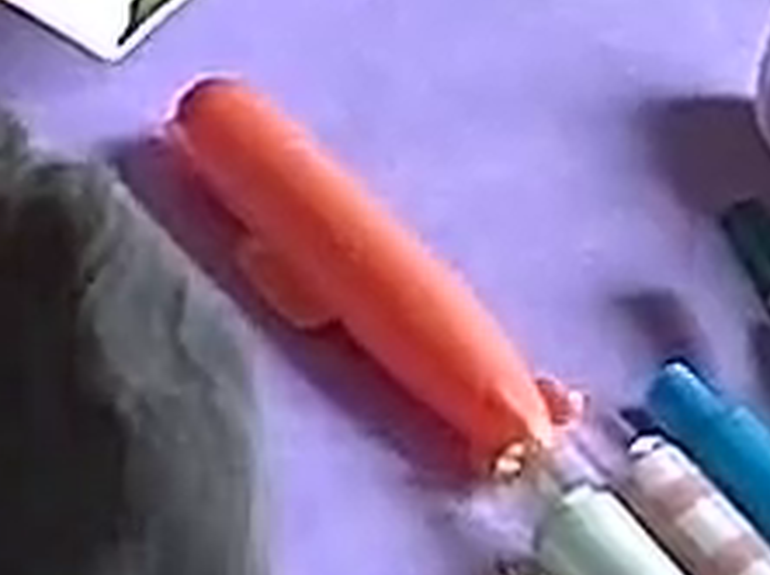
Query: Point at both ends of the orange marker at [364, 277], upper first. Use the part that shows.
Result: [183, 97] and [542, 460]
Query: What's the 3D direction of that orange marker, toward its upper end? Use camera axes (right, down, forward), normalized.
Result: [-0.63, -0.62, 0.47]
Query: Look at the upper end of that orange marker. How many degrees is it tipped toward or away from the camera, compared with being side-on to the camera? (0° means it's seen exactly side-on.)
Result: 29 degrees away from the camera
